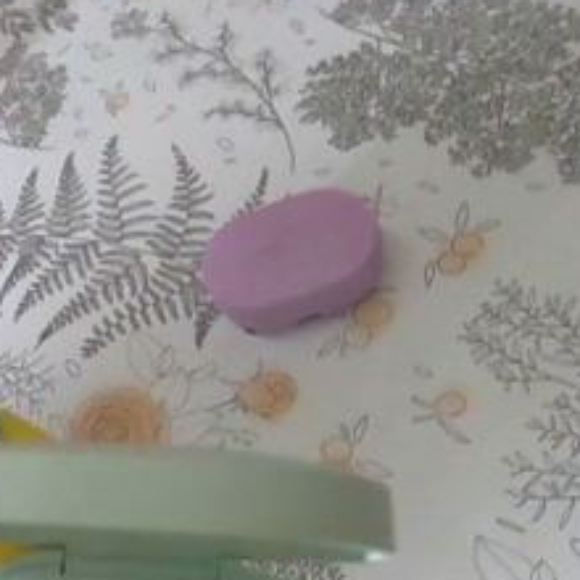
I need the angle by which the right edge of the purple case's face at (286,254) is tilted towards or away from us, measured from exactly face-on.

Towards us by 16°.

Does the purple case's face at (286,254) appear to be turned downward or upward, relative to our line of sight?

Upward.

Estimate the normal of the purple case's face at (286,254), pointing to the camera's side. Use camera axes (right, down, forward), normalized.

[-0.24, -0.46, -0.86]

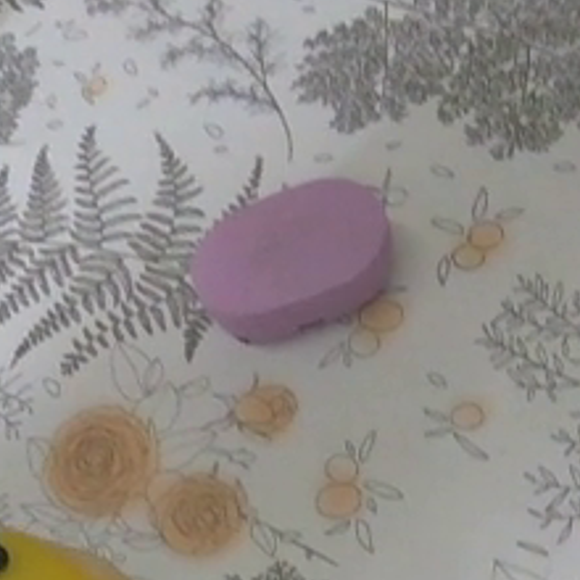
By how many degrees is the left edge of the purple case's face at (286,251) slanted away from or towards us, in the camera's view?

Away from us by 15°.

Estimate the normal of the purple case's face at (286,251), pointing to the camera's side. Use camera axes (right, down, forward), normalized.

[-0.23, -0.45, -0.87]

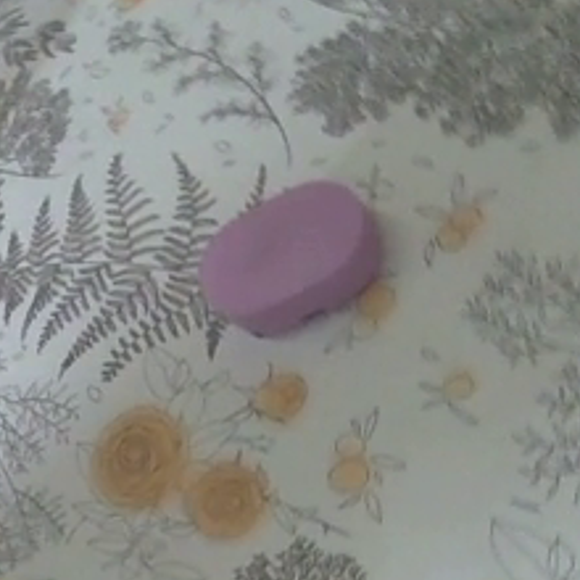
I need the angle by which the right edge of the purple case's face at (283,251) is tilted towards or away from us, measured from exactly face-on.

Towards us by 27°.

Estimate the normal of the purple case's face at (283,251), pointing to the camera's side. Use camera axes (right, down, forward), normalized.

[-0.40, -0.40, -0.82]

